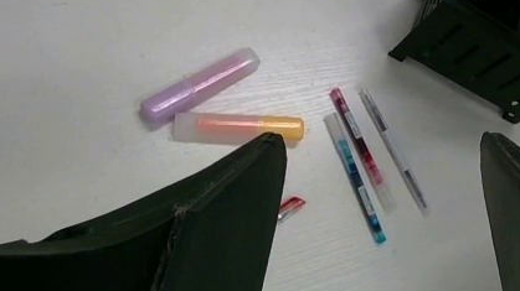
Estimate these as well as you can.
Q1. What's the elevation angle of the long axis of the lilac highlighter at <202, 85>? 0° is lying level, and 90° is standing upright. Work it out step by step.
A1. Ends: right <257, 55>; left <142, 117>
Axis, left to right (right, down, forward): x=0.78, y=-0.53, z=0.32
Up: x=0.18, y=-0.25, z=-0.95
Result: 2°

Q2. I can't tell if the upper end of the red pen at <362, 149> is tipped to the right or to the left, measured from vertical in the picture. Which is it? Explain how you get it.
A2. Ends: upper <334, 88>; lower <391, 210>
Result: To the left

